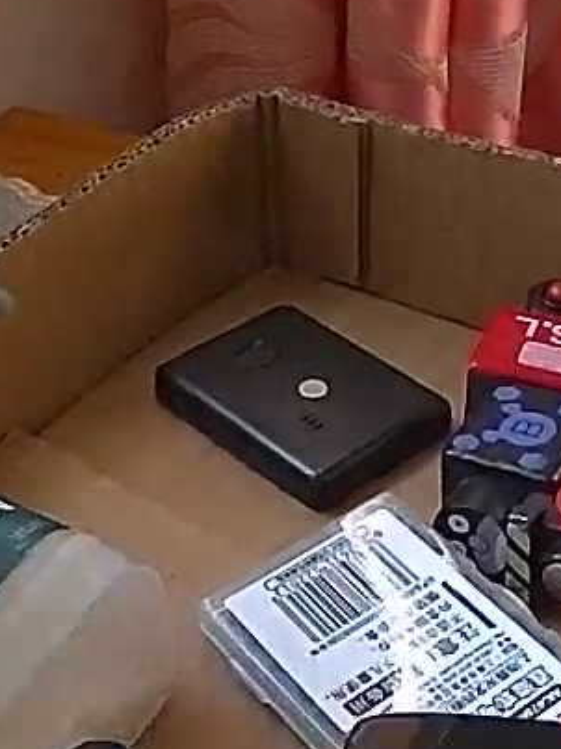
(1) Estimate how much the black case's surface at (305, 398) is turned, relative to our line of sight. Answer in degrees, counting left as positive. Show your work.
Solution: Normal (right, down, forward): (-0.02, -0.80, -0.61)
Result: 1
